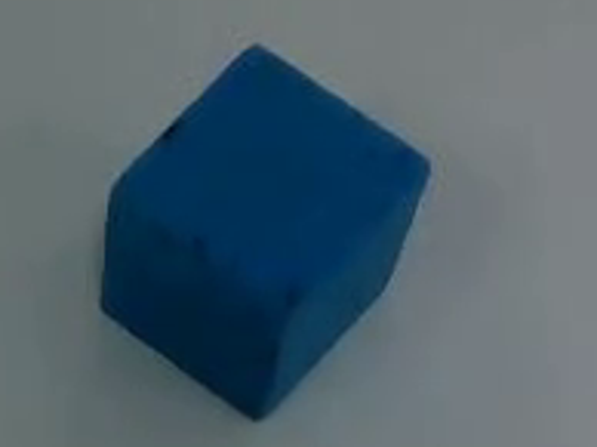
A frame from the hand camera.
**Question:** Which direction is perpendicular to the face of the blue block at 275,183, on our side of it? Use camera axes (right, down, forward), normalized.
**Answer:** x=0.15, y=-0.55, z=-0.82

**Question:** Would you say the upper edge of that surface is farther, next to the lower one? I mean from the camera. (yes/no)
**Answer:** yes

